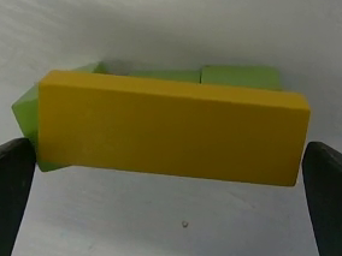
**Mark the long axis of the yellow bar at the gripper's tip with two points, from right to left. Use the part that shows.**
(306, 148) and (35, 110)

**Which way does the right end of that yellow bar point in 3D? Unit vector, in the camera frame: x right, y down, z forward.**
x=0.99, y=0.14, z=-0.05

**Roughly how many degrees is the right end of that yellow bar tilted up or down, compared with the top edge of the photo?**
8° down

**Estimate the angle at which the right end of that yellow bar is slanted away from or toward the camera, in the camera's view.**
3° toward the camera

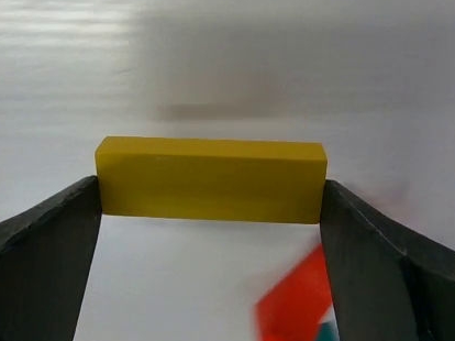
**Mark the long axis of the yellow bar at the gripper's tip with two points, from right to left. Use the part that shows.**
(327, 183) and (94, 179)

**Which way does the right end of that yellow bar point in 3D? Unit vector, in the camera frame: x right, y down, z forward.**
x=1.00, y=0.02, z=-0.07

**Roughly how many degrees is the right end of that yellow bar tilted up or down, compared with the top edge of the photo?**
1° down

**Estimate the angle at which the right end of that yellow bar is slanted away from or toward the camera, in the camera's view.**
6° toward the camera

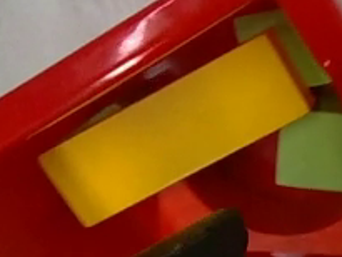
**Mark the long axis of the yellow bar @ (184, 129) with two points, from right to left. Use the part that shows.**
(295, 68) and (62, 197)

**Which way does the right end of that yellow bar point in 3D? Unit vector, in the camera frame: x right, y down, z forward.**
x=0.79, y=-0.47, z=-0.40

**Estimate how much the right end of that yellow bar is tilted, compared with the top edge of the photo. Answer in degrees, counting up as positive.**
29

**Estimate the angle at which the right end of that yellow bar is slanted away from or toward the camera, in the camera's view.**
24° toward the camera

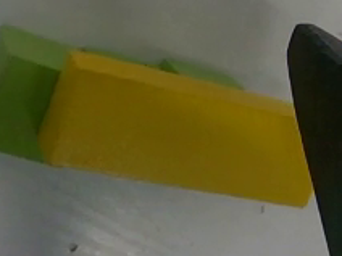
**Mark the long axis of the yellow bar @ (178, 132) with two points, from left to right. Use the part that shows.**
(49, 97) and (315, 169)

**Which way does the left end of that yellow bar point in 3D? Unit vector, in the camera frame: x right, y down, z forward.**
x=-0.87, y=-0.22, z=-0.44

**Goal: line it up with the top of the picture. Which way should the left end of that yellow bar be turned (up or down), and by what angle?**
turn it 15° down

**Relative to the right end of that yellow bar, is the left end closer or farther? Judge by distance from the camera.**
closer

